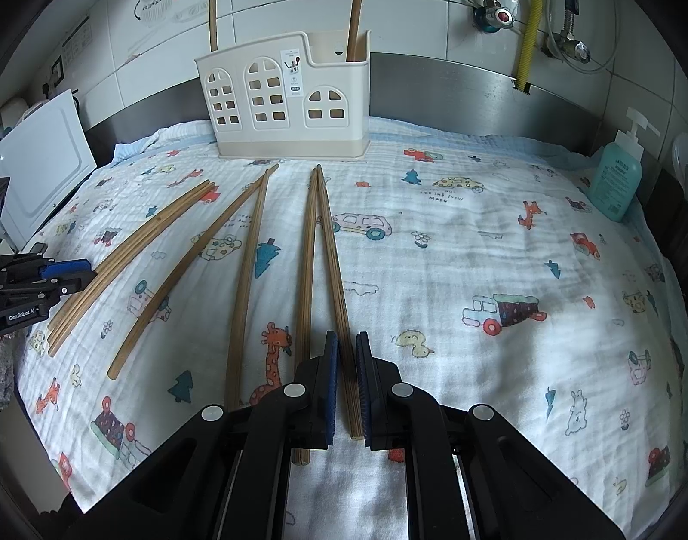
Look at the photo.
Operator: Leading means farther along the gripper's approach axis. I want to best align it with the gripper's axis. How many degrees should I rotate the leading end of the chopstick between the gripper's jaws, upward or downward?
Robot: turn it 35 degrees downward
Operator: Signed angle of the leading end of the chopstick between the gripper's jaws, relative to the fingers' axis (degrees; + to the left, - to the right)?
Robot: 9
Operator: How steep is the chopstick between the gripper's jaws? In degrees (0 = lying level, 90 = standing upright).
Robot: 1 degree
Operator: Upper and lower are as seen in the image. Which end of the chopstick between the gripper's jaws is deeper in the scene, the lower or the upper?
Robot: the upper end
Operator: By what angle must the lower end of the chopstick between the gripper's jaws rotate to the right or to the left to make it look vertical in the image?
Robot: turn it 8 degrees to the left
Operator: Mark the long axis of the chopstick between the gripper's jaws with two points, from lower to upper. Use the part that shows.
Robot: [359, 439] and [318, 164]
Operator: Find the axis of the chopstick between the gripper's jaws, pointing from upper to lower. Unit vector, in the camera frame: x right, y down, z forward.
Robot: (0.13, 0.75, -0.64)
